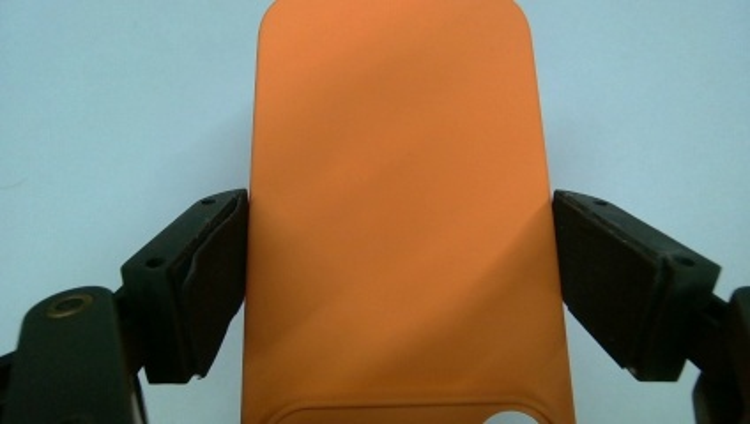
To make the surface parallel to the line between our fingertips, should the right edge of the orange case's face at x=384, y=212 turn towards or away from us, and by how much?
Turn it towards us by 2°

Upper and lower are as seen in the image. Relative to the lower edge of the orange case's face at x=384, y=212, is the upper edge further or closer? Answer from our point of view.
Further

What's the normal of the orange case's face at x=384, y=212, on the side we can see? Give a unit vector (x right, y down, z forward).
x=0.03, y=-0.18, z=-0.98

